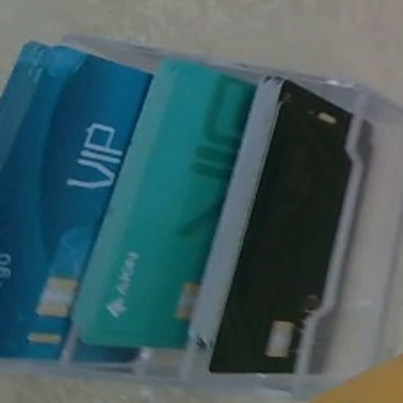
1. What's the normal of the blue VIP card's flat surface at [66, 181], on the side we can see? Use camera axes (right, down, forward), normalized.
[0.31, -0.04, -0.95]
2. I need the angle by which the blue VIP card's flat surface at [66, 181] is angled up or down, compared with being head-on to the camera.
4 deg up
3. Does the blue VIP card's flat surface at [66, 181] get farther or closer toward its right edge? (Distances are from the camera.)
farther
